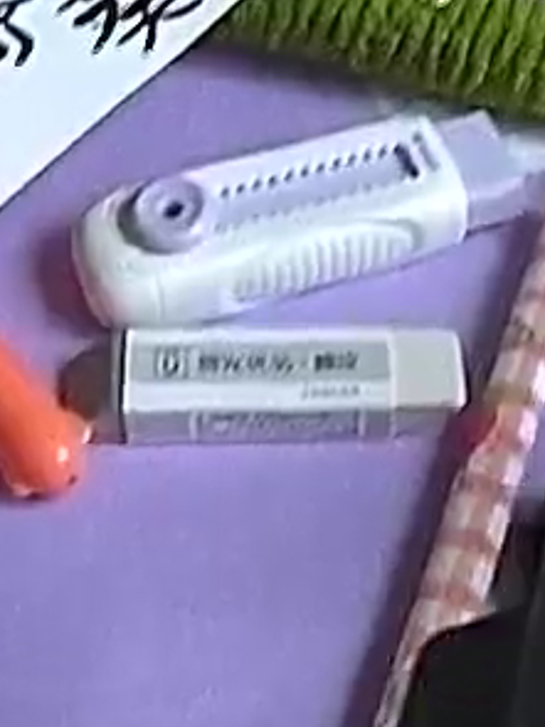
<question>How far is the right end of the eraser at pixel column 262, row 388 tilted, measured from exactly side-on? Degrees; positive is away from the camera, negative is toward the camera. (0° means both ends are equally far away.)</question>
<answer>0</answer>
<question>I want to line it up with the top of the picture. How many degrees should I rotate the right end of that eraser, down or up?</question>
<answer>turn it 2° down</answer>
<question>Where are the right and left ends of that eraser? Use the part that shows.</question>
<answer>column 464, row 379 and column 60, row 393</answer>
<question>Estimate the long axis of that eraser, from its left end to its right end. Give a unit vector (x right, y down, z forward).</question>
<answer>x=1.00, y=-0.05, z=0.00</answer>
